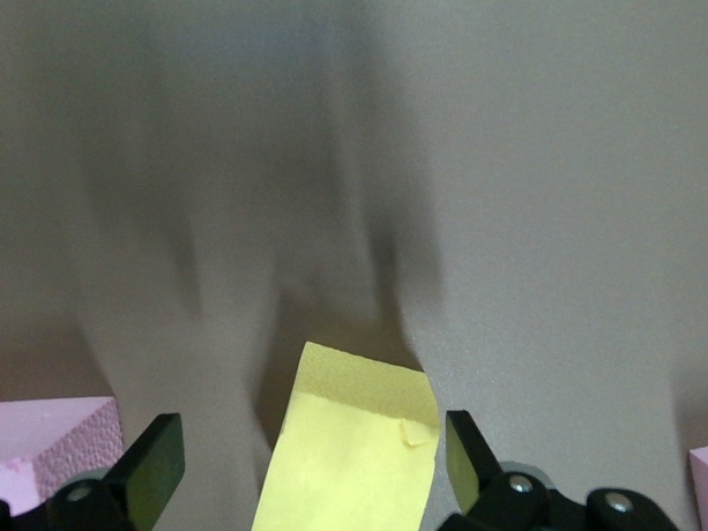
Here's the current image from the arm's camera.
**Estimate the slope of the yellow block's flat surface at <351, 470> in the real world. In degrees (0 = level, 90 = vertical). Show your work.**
Normal (right, down, forward): x=-0.01, y=-0.04, z=-1.00
Up: x=-0.01, y=0.11, z=-0.99
Result: 9 degrees

